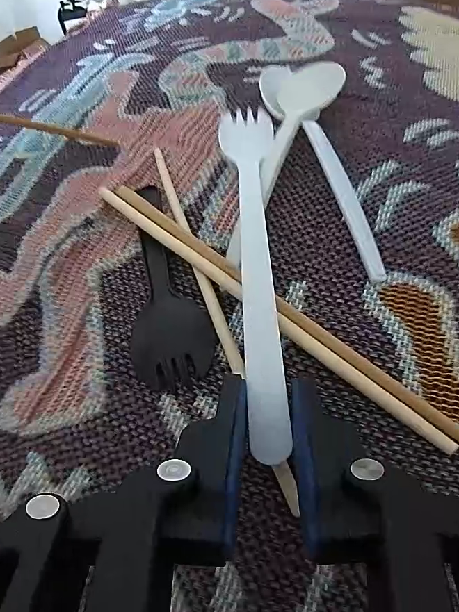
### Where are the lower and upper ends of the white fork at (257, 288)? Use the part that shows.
(271, 466) and (245, 110)

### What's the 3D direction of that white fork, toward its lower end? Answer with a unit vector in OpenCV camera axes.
x=0.02, y=0.80, z=-0.61

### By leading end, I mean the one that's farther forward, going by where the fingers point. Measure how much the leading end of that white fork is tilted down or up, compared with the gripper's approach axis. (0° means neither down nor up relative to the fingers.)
Up by 35°.

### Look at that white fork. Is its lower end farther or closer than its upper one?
Closer.

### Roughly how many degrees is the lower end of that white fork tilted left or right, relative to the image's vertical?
Right by 4°.

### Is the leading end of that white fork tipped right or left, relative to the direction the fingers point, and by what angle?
Left by 5°.

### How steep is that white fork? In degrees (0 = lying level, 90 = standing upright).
4°.

